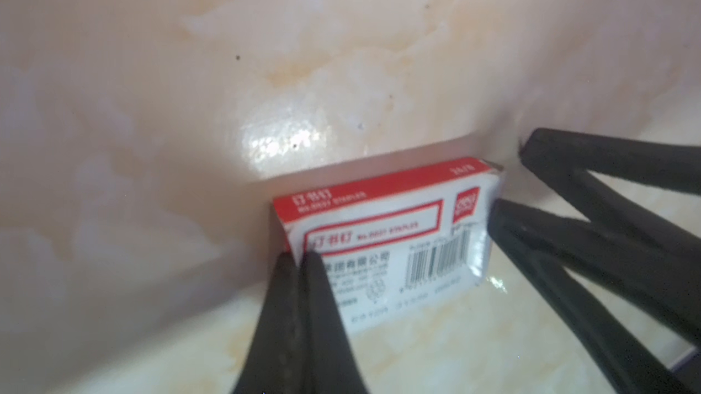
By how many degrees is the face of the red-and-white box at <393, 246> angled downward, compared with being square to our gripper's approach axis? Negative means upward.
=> -13
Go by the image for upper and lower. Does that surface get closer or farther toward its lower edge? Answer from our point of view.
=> Farther
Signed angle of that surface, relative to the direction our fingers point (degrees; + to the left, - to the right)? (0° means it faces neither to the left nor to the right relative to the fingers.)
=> -22
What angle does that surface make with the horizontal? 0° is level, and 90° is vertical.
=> 2°
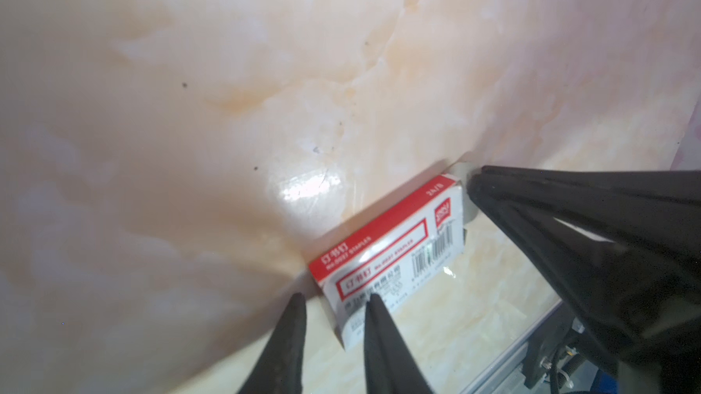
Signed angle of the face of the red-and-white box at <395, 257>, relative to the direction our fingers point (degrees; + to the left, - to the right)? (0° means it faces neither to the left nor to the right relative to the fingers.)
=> -28
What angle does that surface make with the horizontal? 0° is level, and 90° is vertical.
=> 3°
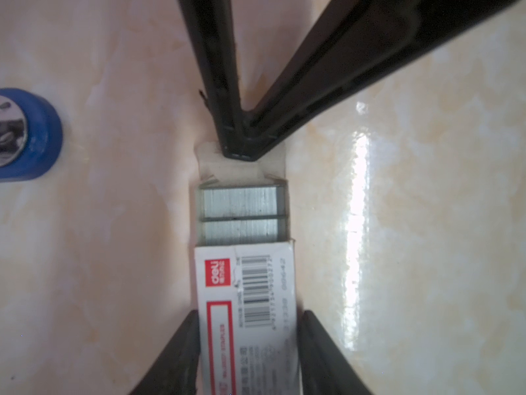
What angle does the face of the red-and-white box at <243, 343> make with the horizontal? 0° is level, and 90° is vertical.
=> 4°
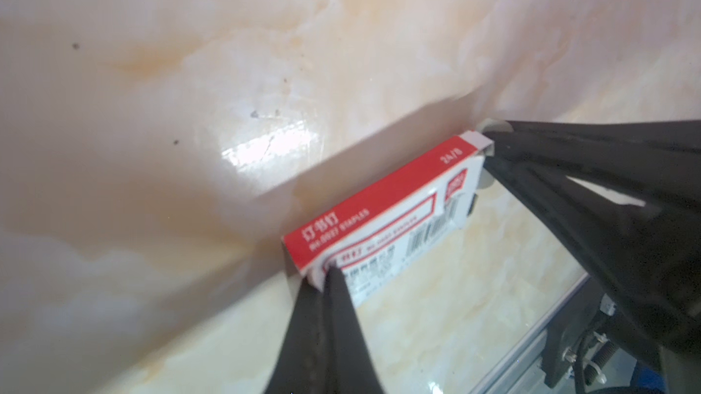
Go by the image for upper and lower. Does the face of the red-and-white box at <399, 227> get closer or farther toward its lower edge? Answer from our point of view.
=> Farther
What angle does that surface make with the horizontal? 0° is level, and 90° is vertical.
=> 7°
